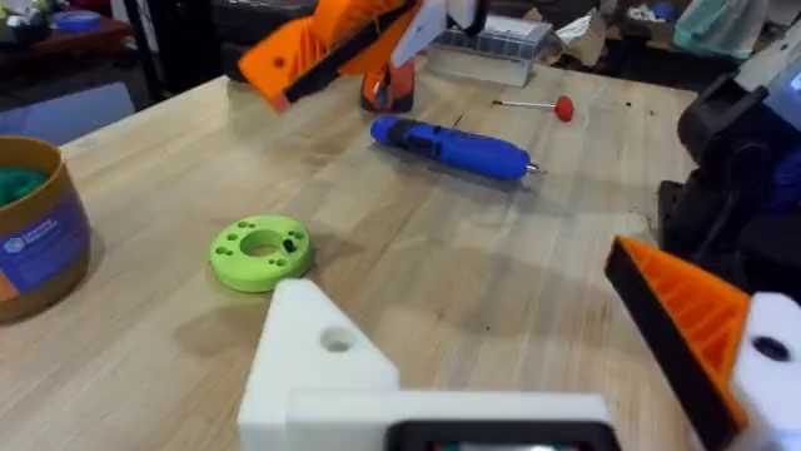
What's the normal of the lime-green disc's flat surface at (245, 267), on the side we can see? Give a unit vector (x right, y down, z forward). [0.04, -0.79, -0.62]
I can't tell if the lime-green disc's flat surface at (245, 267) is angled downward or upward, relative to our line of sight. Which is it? upward
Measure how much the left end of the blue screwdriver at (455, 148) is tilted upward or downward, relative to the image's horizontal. upward by 15°
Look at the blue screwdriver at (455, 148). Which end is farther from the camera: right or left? the left end
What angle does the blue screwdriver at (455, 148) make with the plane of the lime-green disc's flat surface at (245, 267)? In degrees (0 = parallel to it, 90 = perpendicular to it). 1°
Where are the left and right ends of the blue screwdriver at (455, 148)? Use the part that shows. (371, 125) and (542, 171)
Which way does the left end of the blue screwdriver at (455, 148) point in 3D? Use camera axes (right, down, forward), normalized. [-0.87, -0.31, 0.38]
